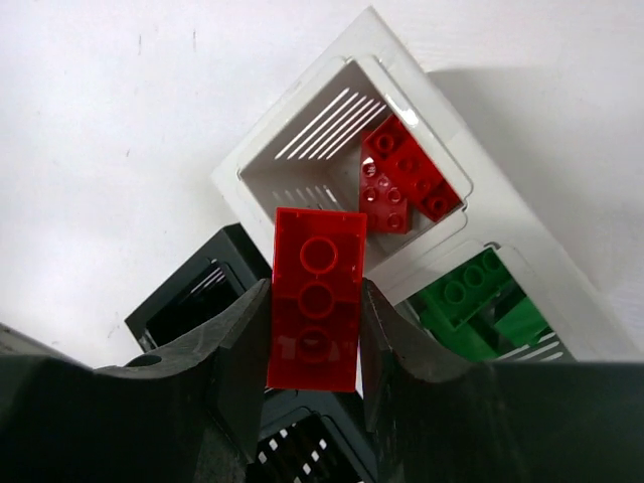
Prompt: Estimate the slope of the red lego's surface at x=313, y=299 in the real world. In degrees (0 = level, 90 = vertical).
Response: 26°

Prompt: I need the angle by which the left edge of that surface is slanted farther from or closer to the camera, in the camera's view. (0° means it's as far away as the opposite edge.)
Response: 2° farther

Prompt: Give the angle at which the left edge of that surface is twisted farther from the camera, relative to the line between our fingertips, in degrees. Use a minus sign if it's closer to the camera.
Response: -1

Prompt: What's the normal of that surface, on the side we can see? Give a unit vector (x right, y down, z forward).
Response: (-0.01, 0.03, -1.00)

